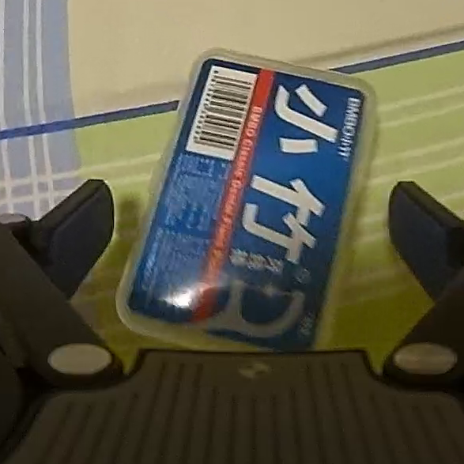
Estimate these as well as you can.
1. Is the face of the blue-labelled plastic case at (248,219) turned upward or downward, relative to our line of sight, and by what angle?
up by 12°
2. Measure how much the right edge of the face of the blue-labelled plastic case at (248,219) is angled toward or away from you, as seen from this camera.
toward by 1°
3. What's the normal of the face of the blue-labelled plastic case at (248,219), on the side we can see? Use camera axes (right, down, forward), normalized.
[-0.04, -0.18, -0.98]
